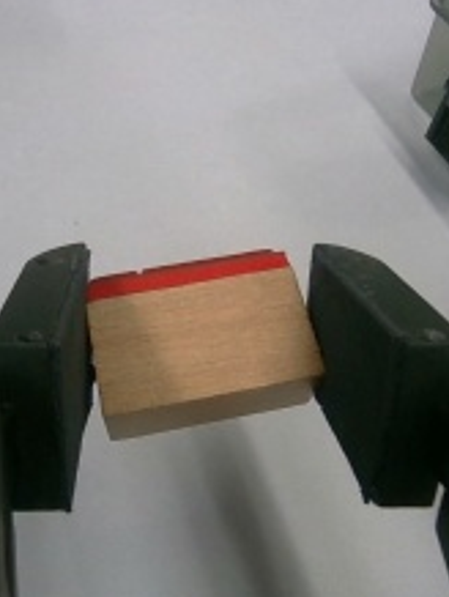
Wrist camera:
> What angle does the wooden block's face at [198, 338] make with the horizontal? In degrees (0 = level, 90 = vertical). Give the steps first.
Normal (right, down, forward): [0.13, -0.43, -0.89]
Up: [0.04, -0.54, -0.84]
Result: 8°
